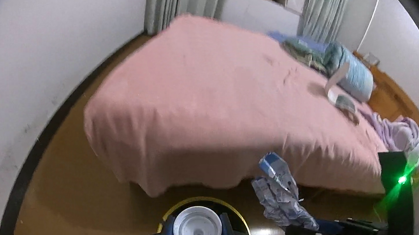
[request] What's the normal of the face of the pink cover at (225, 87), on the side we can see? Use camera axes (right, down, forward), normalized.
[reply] [0.24, -0.76, -0.60]
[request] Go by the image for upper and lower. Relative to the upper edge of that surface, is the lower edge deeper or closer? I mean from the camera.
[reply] closer
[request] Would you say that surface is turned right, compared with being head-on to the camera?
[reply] yes
